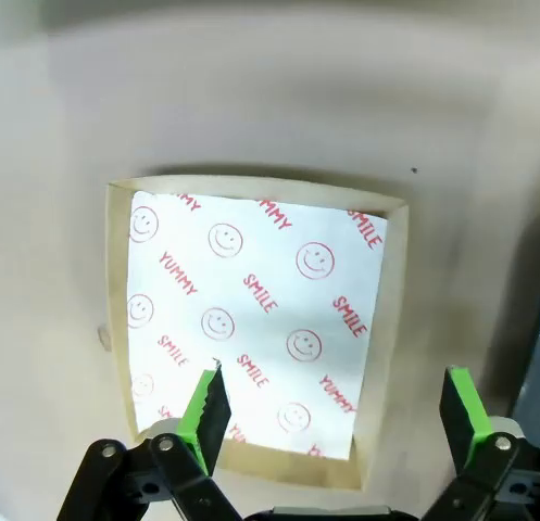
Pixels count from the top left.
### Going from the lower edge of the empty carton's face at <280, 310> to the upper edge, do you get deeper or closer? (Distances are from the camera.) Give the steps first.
Normal (right, down, forward): (-0.25, 0.21, -0.95)
Result: closer

